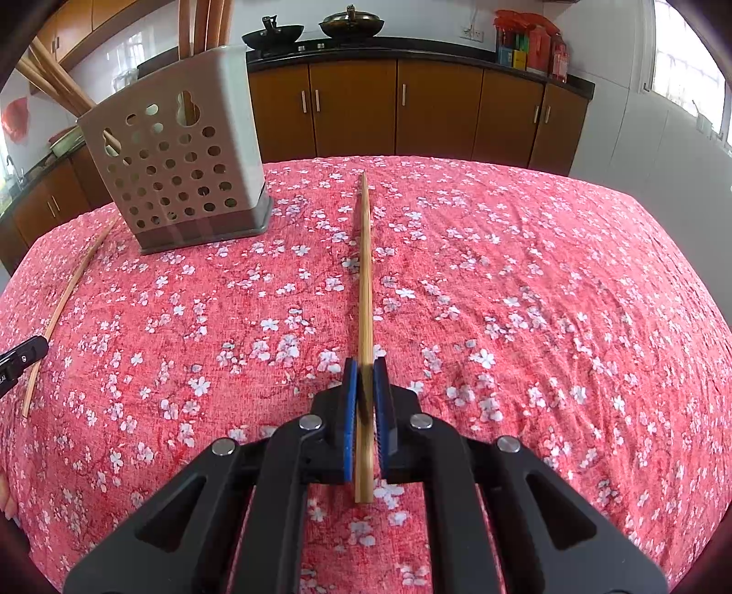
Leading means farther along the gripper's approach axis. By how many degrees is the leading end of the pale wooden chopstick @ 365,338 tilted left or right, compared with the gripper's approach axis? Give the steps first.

Ends: upper 365,172; lower 365,502
Axis, lower to upper (right, down, forward): x=0.00, y=-0.76, z=0.65
Fingers: x=0.00, y=-0.26, z=0.97
Result: 0 deg.

